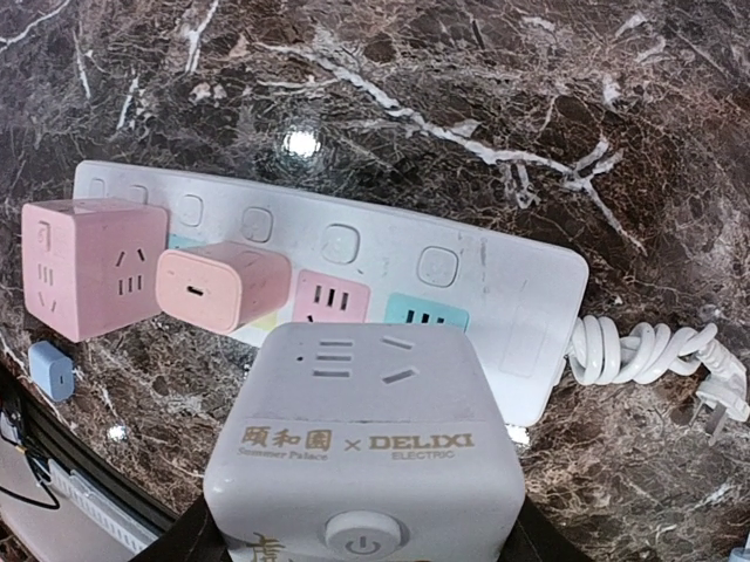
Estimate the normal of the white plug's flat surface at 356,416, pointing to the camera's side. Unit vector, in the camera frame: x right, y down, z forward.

[0.01, -0.94, -0.34]

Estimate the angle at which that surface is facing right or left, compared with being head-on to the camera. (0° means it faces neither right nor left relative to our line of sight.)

0 degrees

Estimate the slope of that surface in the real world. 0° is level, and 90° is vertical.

80 degrees

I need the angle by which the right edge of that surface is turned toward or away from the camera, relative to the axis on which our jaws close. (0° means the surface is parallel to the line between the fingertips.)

away from the camera by 1 degree

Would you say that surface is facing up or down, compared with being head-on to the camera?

up

